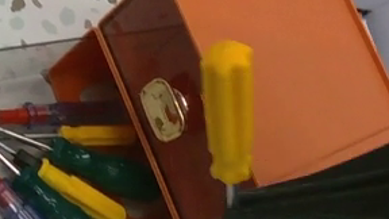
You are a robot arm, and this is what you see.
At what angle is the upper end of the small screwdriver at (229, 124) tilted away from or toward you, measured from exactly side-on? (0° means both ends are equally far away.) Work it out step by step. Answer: Ends: upper (223, 41); lower (234, 206)
Axis, lower to upper (right, down, forward): [-0.10, -0.68, -0.72]
Result: 50° toward.
